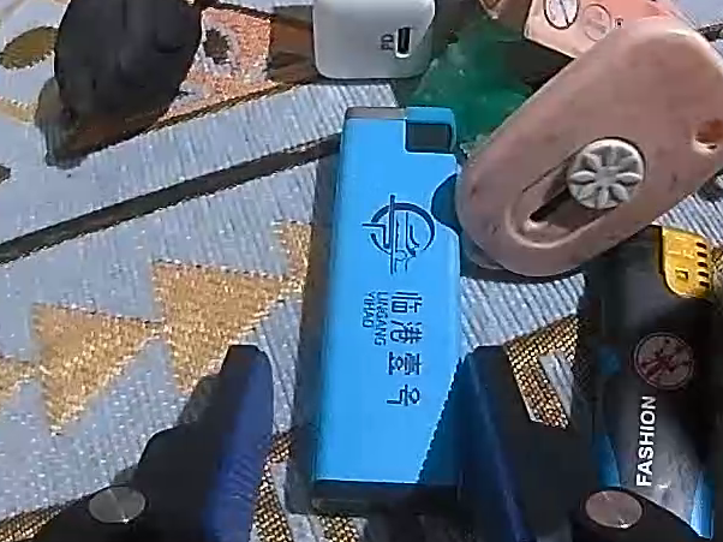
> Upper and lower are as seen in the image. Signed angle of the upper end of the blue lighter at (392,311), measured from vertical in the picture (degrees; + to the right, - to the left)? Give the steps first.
Ends: upper (401,106); lower (382,516)
Result: 3
